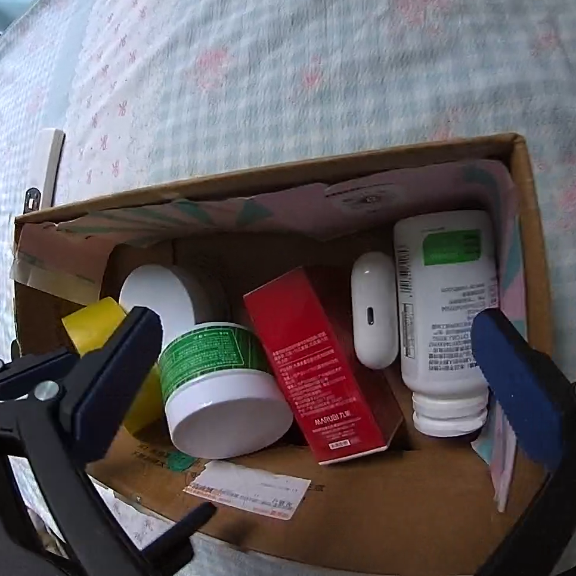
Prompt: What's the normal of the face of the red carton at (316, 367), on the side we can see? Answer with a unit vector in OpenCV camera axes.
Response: (-0.47, 0.06, -0.88)

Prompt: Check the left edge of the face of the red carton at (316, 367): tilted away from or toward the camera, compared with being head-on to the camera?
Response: away

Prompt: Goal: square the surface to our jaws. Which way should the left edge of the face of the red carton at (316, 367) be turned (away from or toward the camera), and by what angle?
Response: turn it toward the camera by 24 degrees

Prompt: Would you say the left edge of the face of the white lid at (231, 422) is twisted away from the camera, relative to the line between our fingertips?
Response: no

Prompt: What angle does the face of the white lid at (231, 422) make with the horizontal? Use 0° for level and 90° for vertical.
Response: 53 degrees

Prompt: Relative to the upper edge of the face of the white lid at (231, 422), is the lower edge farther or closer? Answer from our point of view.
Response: farther

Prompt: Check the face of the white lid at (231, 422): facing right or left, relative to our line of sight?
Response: right

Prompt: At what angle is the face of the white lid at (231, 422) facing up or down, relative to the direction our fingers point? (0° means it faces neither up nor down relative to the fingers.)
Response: down by 11 degrees

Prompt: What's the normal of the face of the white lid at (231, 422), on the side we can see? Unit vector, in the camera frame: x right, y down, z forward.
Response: (0.28, 0.59, -0.76)

